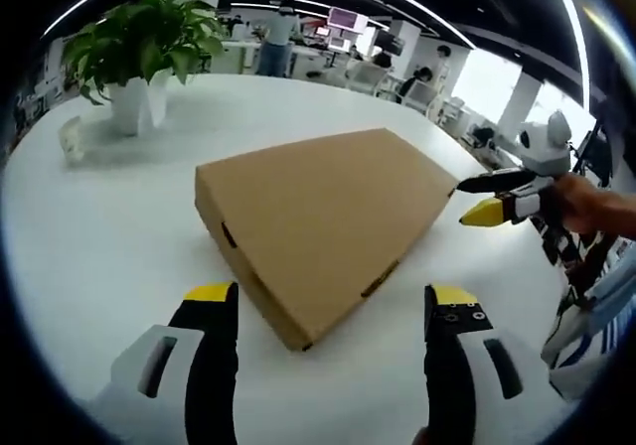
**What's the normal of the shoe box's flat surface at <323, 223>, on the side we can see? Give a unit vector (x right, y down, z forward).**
(0.23, -0.63, -0.74)

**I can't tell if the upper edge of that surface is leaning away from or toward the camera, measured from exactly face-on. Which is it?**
Away from the camera.

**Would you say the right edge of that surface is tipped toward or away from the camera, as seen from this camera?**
Away from the camera.

